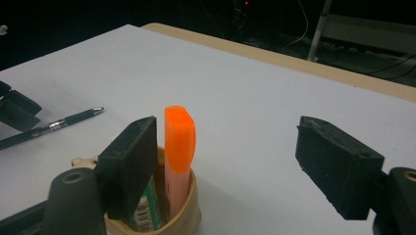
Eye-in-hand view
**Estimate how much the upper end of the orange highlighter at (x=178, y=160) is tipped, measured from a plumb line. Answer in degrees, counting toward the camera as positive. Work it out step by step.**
Ends: upper (x=181, y=106); lower (x=175, y=219)
Axis, lower to upper (right, down, forward): x=0.11, y=-0.85, z=-0.52
Up: x=-0.03, y=-0.73, z=-0.68
Result: -9

